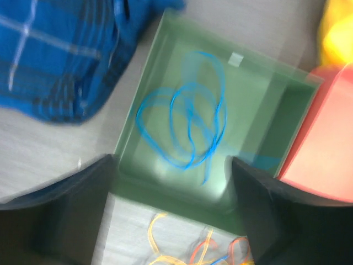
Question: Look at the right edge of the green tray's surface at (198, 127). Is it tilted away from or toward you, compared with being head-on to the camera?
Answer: Away from me.

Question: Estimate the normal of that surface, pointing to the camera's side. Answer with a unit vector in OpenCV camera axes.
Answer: [0.08, 0.12, -0.99]

